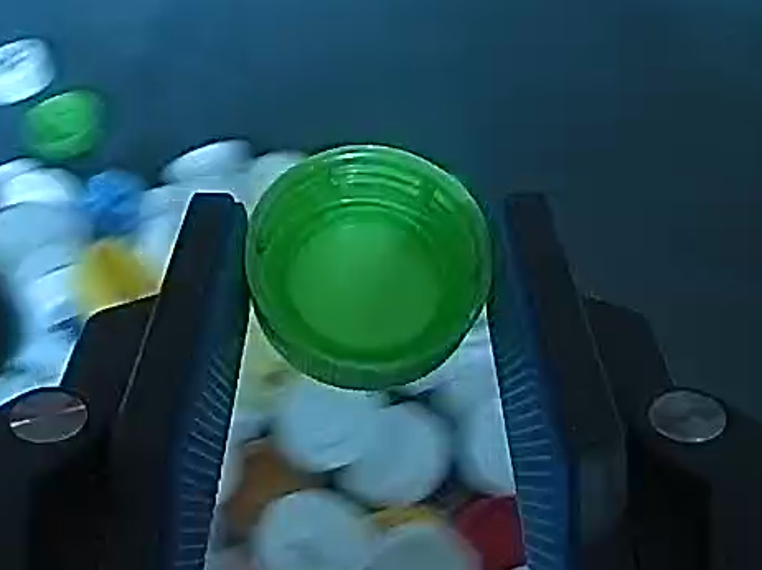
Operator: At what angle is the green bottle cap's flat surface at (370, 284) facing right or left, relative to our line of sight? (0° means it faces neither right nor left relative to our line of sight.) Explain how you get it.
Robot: Normal (right, down, forward): x=0.02, y=-0.08, z=-1.00
Result: 1 degree right
